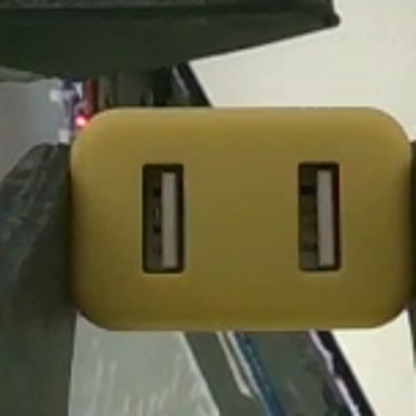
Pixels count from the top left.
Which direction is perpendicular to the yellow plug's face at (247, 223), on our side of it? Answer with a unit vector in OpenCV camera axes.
x=-0.02, y=0.08, z=-1.00
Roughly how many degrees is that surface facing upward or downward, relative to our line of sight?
5° downward
